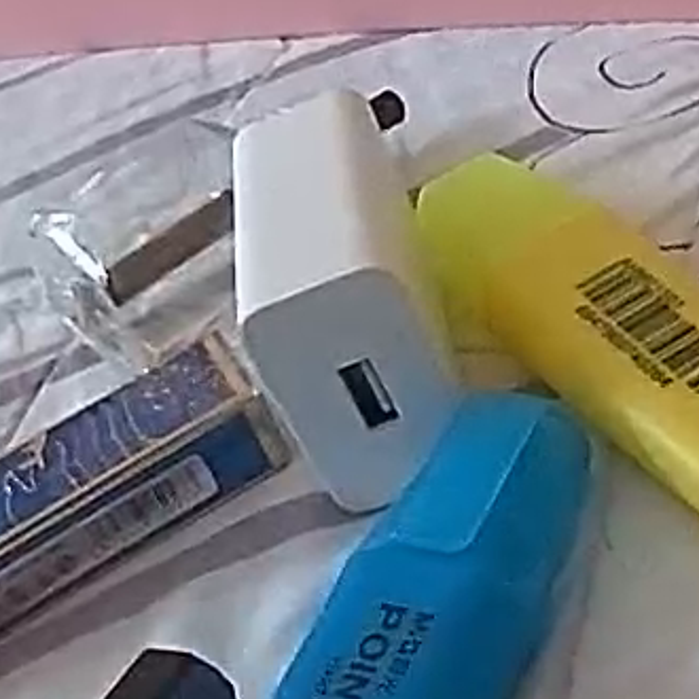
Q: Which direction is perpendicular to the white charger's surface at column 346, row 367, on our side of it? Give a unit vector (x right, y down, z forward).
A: x=0.00, y=0.58, z=-0.81
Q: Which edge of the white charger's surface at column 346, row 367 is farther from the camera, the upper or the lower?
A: the lower edge
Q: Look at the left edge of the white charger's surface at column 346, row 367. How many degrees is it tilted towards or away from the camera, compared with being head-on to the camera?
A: 0°
